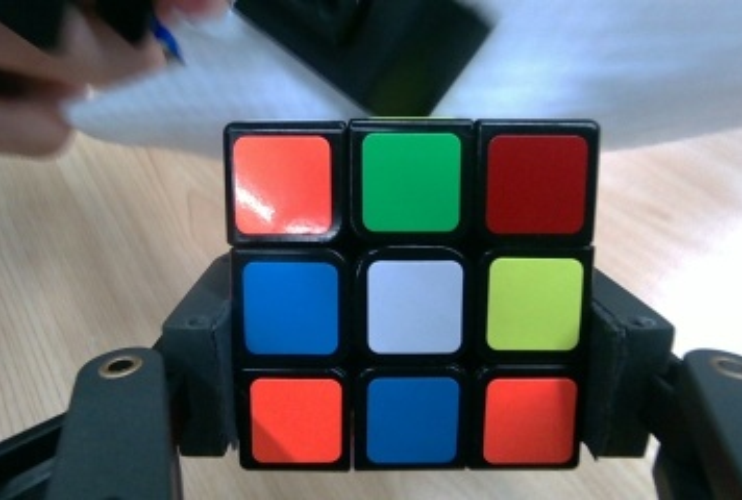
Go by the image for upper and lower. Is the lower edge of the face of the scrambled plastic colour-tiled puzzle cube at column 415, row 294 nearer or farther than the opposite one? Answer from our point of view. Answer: Farther.
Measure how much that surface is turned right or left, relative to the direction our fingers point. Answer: Left by 1°.
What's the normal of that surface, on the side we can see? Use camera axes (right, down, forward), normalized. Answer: [0.02, 0.13, -0.99]
